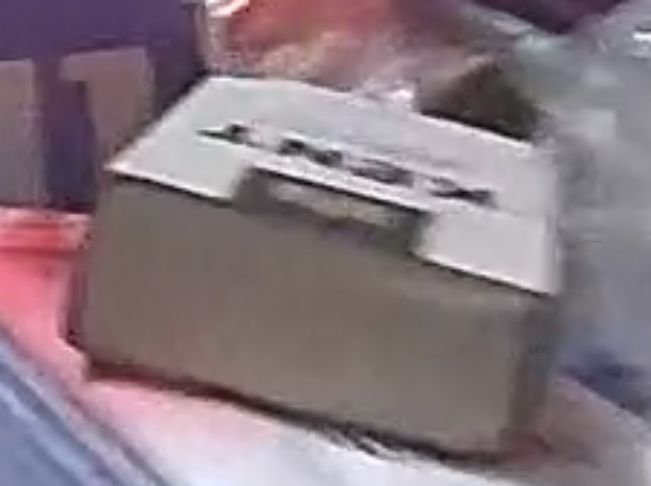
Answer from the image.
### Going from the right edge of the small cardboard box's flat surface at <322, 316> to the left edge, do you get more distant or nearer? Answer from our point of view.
more distant

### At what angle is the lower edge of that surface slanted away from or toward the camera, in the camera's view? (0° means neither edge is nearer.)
away by 20 degrees

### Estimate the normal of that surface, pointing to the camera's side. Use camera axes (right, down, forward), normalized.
x=-0.20, y=0.30, z=-0.93

